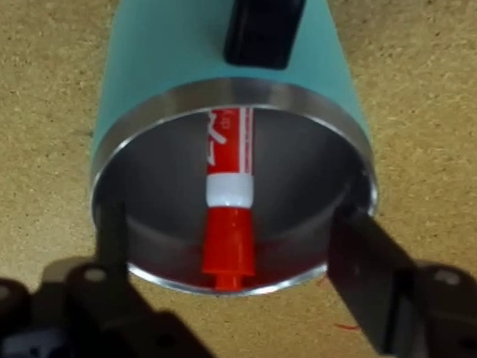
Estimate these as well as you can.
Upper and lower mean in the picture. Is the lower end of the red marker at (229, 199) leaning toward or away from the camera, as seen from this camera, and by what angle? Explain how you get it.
Ends: lower (228, 291); upper (229, 107)
Axis, upper to lower (right, down, forward): x=0.00, y=0.99, z=-0.13
Result: Toward by 6 degrees
